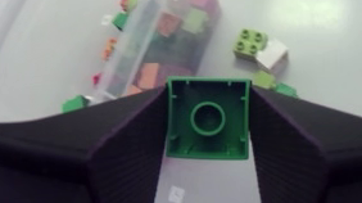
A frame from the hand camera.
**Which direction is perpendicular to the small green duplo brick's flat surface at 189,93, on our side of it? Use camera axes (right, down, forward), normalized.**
(-0.11, 0.19, -0.98)

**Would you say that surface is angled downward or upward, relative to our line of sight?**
Downward.

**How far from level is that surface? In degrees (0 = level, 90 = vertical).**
31 degrees.

